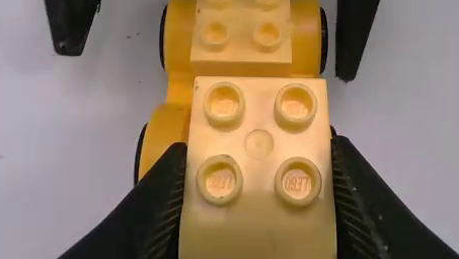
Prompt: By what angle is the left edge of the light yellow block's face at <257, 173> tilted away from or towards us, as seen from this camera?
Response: 0°

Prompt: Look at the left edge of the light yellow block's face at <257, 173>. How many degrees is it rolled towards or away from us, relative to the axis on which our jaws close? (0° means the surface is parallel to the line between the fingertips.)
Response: 0°

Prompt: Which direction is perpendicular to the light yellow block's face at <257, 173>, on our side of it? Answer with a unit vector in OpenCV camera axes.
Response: (-0.06, -0.22, -0.97)

